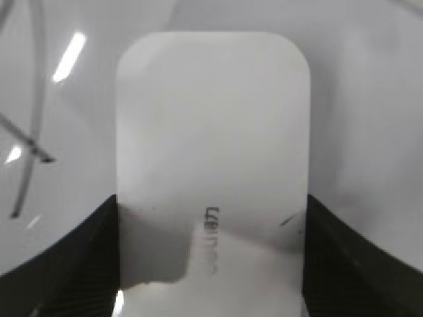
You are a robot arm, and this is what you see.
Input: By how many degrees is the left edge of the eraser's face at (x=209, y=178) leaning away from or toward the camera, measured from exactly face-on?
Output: away from the camera by 2 degrees
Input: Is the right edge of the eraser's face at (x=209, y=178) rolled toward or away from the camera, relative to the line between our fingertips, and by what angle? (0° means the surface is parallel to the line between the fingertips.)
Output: toward the camera by 3 degrees
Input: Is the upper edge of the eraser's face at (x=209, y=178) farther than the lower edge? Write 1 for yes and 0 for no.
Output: 0
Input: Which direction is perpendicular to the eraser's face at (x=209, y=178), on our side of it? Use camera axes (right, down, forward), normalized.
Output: (-0.03, 0.17, -0.99)
